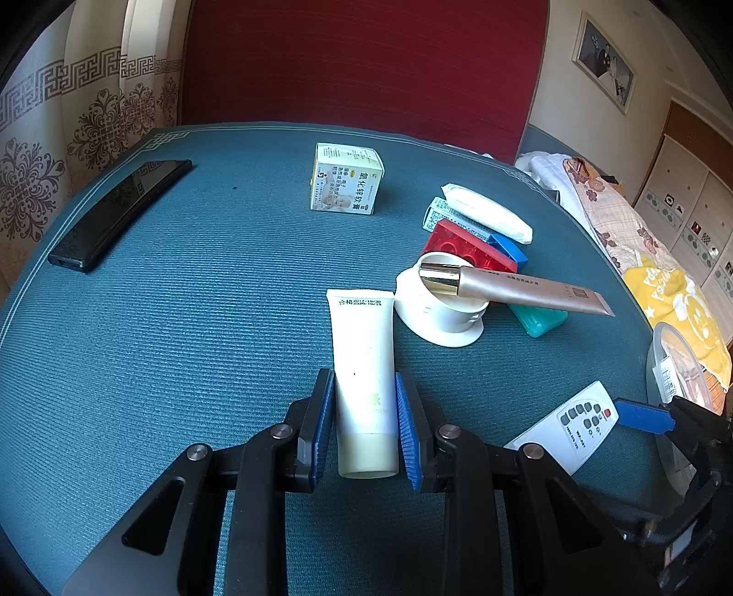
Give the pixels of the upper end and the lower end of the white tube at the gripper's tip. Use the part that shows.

<359, 287> and <370, 479>

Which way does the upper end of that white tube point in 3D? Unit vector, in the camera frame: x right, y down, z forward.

(-0.06, -0.82, 0.57)

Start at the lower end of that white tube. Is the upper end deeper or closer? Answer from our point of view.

Deeper

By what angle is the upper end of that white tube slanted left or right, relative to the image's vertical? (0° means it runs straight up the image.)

Left by 3°

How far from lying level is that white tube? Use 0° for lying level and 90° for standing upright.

6°

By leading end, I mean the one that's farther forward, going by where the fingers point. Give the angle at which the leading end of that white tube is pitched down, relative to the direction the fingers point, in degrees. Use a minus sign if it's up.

-42

